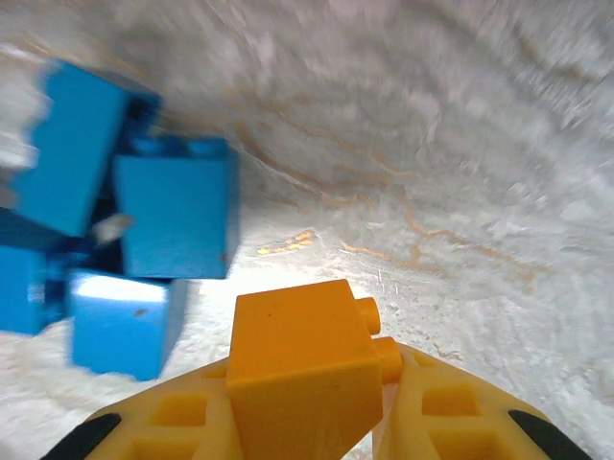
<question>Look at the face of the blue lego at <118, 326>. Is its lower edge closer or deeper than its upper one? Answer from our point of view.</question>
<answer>deeper</answer>
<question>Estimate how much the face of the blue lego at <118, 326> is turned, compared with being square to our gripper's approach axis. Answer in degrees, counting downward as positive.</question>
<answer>-8</answer>
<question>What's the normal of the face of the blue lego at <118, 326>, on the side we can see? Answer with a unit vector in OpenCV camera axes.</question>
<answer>(0.03, 0.30, -0.95)</answer>
